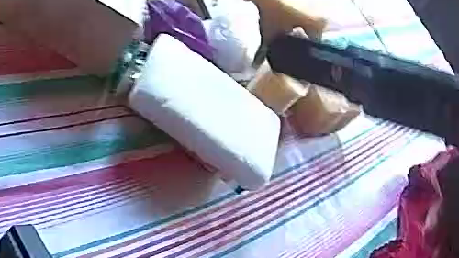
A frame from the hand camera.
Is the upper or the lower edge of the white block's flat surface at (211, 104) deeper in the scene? Upper
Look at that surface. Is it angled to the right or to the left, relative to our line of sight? Right
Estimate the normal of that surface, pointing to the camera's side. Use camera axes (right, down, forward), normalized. (0.58, -0.53, -0.62)
